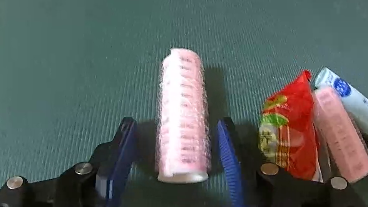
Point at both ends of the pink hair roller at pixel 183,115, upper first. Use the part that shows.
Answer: 183,47 and 182,183
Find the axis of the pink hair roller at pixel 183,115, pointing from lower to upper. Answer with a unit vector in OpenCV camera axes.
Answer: [0.00, -0.86, 0.51]
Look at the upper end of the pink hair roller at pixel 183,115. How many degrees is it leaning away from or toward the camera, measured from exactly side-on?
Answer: 30° away
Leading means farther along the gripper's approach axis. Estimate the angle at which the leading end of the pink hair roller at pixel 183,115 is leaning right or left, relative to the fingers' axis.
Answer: 2° right
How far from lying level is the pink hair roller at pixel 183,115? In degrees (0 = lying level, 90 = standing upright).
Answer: 3°
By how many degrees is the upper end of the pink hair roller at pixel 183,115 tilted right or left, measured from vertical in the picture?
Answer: 0°
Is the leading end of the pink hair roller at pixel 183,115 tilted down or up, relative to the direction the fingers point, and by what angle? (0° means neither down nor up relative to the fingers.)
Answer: 34° up
